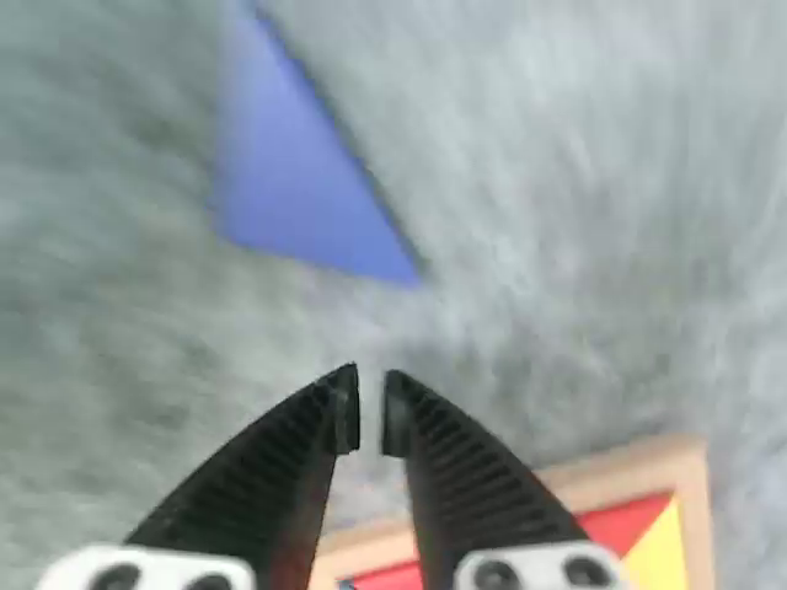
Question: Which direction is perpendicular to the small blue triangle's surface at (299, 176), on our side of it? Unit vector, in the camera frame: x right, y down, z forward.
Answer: [0.02, 0.34, -0.94]

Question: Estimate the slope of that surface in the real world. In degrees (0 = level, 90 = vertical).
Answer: 2°.

